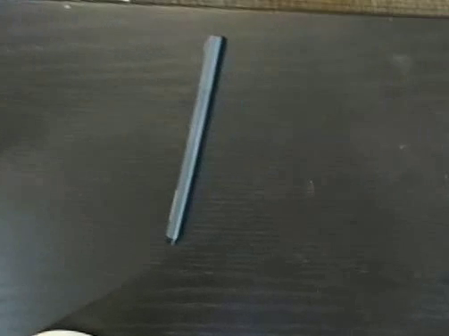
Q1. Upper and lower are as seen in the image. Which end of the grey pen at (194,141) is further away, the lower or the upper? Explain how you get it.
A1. Ends: lower (171,242); upper (217,35)
Axis, upper to lower (right, down, forward): (-0.25, 0.91, 0.33)
Result: Lower.

